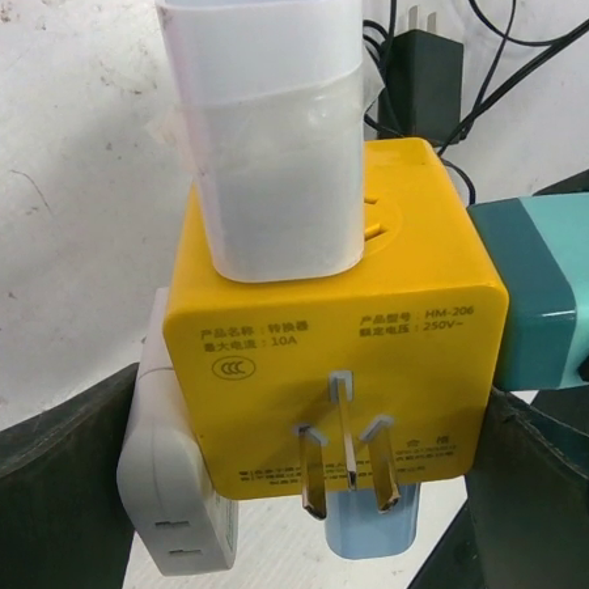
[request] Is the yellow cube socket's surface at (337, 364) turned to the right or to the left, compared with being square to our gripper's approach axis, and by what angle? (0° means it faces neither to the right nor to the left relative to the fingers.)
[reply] to the right by 7 degrees
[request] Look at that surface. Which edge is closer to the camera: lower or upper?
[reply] the upper edge
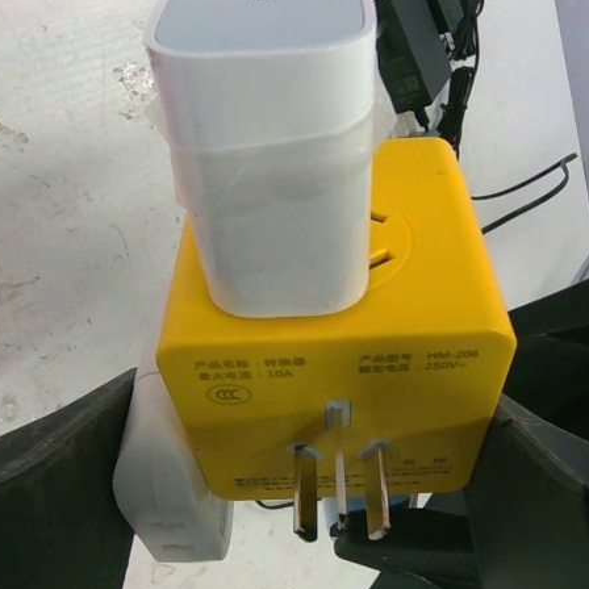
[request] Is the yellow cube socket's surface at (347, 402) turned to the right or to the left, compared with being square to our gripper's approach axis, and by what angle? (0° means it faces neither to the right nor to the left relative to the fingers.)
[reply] to the right by 4 degrees
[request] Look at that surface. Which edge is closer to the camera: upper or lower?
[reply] the upper edge
